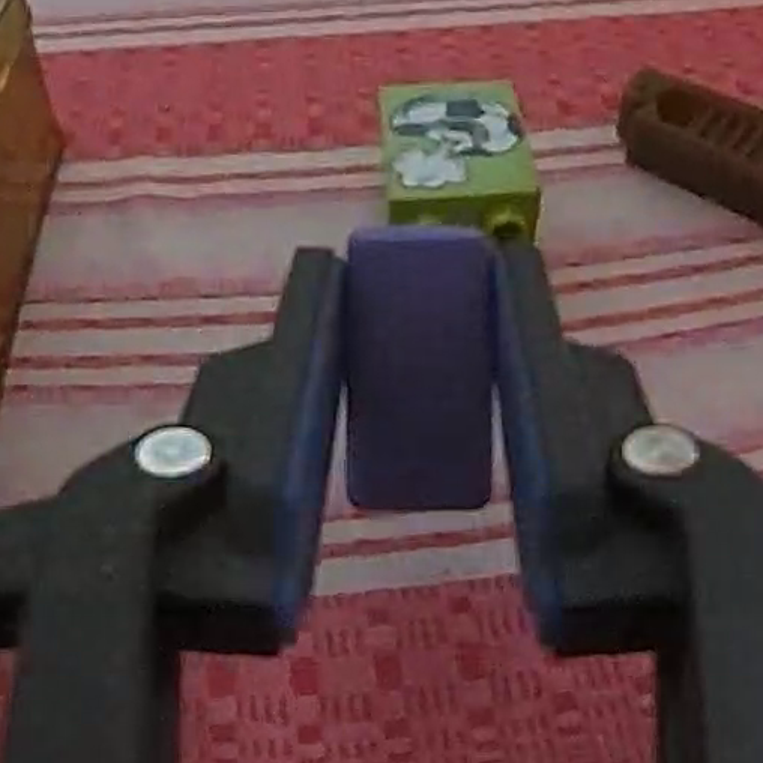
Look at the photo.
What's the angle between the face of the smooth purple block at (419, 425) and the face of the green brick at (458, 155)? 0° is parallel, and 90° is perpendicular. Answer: 52°
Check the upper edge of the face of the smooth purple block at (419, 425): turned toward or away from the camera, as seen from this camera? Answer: Toward
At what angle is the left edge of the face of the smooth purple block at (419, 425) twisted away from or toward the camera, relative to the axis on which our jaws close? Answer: Toward by 1°
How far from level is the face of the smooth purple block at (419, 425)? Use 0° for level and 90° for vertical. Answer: 52°
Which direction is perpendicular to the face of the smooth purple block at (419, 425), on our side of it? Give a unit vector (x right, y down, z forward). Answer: (-0.01, 0.31, -0.95)
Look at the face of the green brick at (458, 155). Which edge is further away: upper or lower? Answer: Upper
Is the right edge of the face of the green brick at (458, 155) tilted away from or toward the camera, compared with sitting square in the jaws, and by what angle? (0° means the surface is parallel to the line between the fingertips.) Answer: 0°
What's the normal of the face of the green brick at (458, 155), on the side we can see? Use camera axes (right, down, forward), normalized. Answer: (-0.01, -0.56, -0.83)
